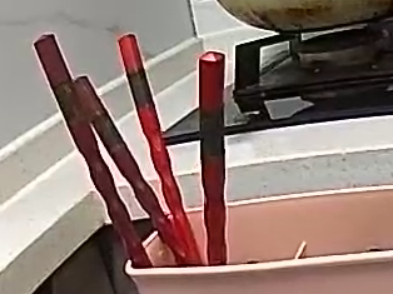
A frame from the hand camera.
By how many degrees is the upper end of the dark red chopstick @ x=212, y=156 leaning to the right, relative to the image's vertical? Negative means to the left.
-2

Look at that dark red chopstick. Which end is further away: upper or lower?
lower

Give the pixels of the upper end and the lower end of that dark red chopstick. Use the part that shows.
x=211, y=50 and x=217, y=264

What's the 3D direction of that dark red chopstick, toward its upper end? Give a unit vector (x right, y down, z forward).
x=-0.07, y=-0.85, z=-0.52

